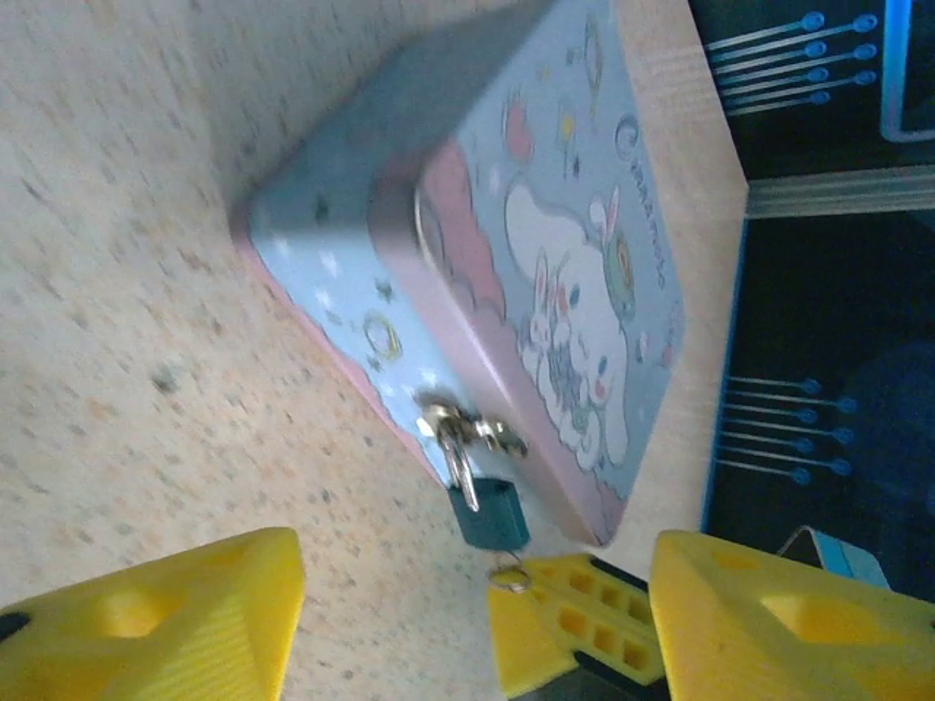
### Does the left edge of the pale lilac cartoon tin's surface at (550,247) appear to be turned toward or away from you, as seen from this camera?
toward

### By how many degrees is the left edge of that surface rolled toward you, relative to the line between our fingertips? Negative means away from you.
54

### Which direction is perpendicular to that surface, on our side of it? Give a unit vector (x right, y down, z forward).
(0.80, 0.08, -0.60)

